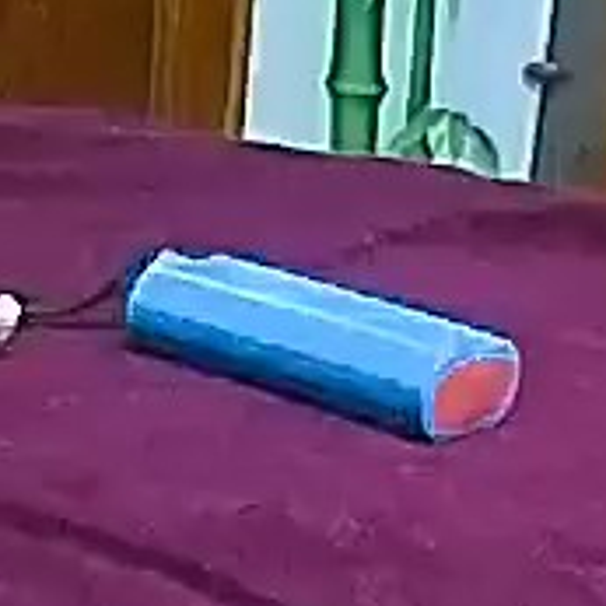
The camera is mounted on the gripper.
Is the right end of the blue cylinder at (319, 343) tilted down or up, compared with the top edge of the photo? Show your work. Ends: right (513, 405); left (122, 289)
Result: down
